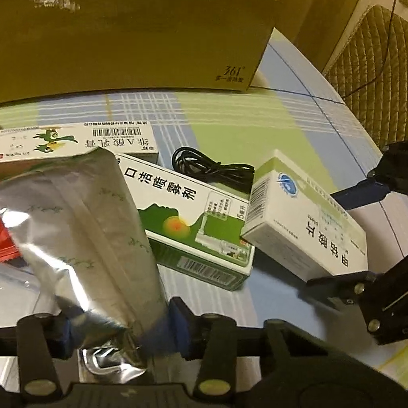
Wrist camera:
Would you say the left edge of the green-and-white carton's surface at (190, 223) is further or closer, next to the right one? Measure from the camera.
closer

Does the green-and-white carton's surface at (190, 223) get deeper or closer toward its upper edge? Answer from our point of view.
deeper

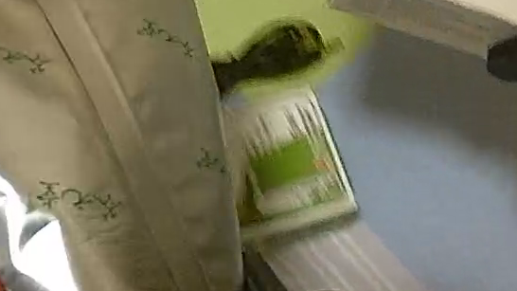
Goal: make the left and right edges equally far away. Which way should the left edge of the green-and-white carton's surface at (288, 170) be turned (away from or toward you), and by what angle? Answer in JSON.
{"turn": "away", "degrees": 8}

